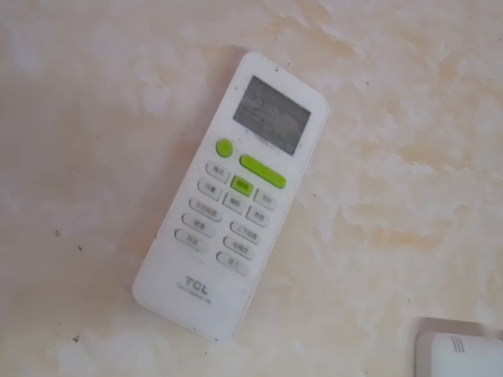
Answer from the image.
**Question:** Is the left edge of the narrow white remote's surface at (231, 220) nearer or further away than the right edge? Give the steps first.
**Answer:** Normal (right, down, forward): [0.32, -0.26, -0.91]
Result: Nearer.

